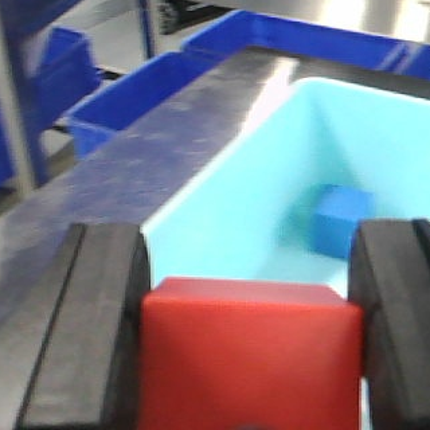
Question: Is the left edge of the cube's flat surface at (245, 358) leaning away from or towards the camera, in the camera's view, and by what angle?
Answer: 0 deg

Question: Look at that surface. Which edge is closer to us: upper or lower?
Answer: the upper edge

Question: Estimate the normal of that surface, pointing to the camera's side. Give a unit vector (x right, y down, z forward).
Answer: x=-0.05, y=0.28, z=-0.96

